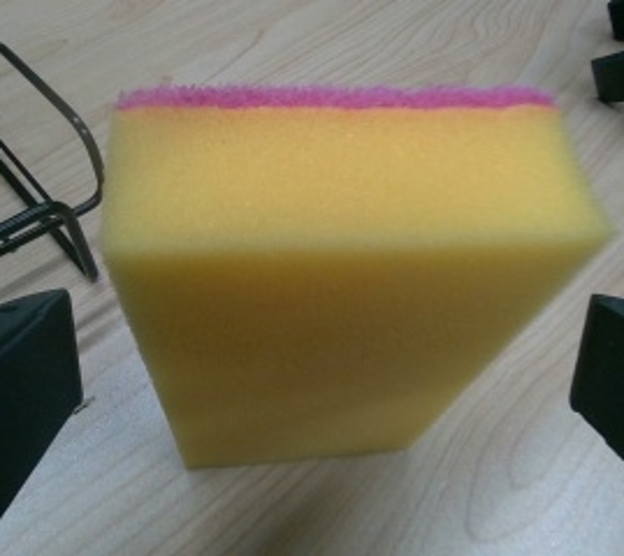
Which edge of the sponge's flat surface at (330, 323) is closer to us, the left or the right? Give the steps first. Normal (right, down, forward): [0.13, 0.83, -0.55]
Result: Left.
